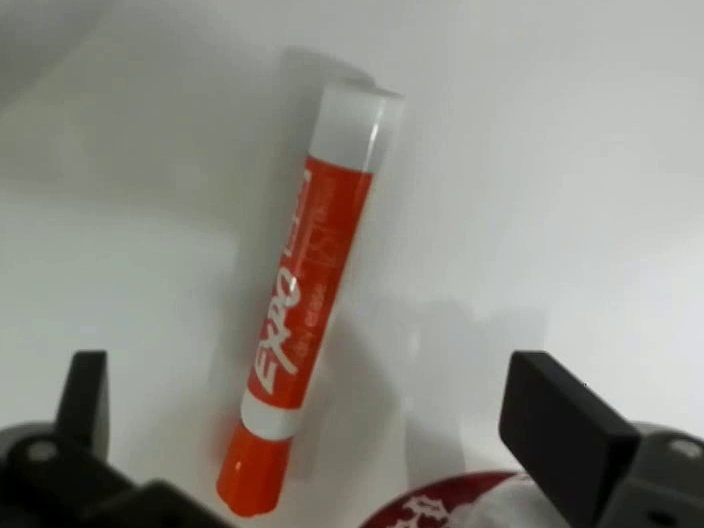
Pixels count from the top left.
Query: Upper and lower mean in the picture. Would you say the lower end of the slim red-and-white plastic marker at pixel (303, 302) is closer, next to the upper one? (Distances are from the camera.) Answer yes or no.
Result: no
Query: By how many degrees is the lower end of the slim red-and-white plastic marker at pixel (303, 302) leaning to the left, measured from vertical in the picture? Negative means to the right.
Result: 17
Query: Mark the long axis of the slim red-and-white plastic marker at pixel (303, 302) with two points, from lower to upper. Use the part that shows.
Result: (240, 515) and (368, 82)
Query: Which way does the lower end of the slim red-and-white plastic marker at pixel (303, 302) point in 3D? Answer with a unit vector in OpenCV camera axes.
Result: x=-0.28, y=0.92, z=0.28
